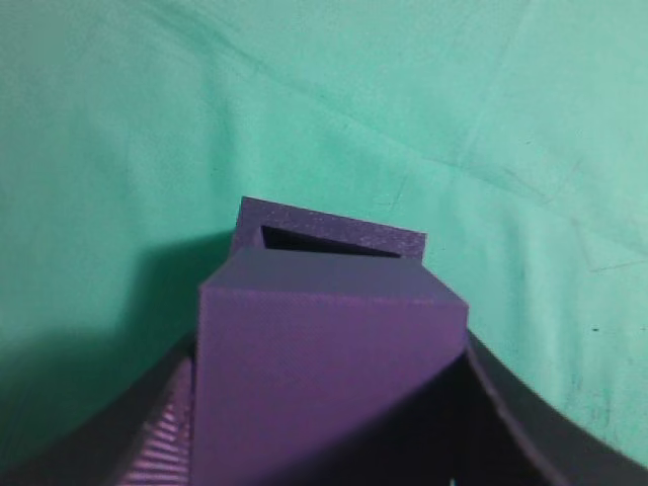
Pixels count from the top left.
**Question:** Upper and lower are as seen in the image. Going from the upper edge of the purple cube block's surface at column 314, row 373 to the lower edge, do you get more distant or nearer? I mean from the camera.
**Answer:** more distant

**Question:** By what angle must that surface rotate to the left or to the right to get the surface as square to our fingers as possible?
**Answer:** turn it 2° left

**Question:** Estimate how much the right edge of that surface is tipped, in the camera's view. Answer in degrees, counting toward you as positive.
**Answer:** -3

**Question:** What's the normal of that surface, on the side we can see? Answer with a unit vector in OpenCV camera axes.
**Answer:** [0.06, 0.17, -0.98]

